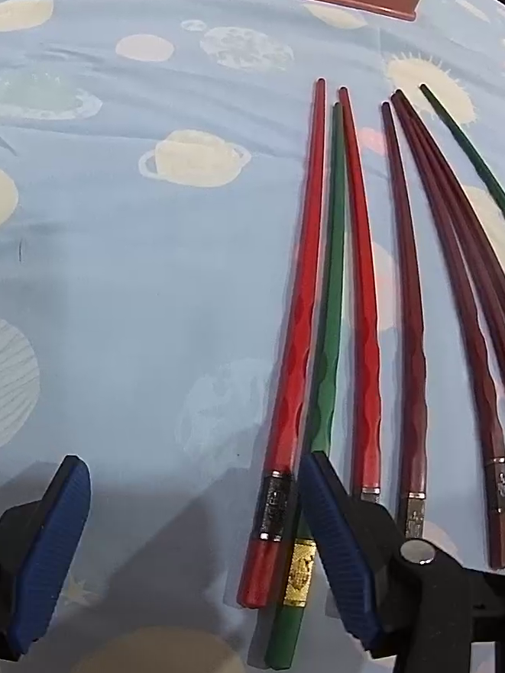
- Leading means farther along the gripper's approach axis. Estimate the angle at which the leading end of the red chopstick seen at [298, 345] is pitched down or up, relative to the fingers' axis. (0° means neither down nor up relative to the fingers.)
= 49° up
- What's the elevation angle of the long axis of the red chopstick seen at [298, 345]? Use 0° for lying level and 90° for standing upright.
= 1°
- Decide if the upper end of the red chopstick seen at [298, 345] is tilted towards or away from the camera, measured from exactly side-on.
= away
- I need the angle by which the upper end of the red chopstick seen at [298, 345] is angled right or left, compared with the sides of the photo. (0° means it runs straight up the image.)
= 7° right
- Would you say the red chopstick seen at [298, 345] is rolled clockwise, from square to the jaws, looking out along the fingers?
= yes
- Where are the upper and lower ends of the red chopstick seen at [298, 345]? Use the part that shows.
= [320, 78] and [252, 608]
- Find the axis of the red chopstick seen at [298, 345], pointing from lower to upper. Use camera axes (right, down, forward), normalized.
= [0.16, -0.88, 0.46]
